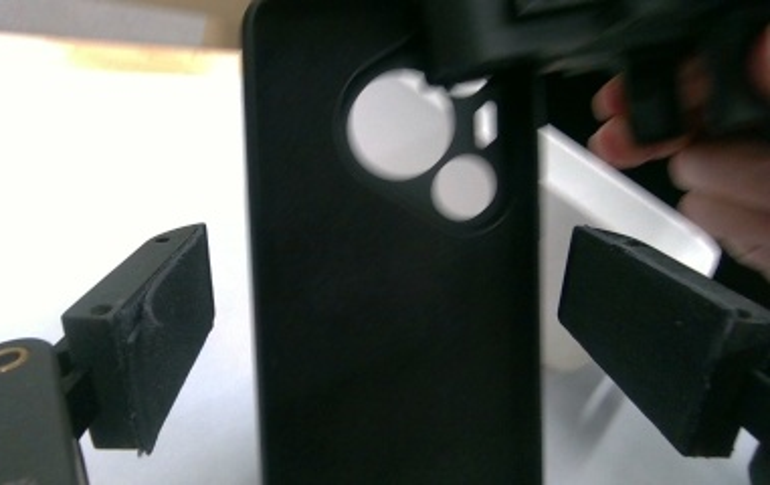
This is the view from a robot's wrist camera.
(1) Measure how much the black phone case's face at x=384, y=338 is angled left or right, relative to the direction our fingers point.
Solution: right by 7°
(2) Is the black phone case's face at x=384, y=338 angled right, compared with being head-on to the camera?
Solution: yes
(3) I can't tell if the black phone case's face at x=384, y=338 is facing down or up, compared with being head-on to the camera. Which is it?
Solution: up
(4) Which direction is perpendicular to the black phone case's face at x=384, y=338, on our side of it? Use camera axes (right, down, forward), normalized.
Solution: x=0.19, y=-0.35, z=-0.92
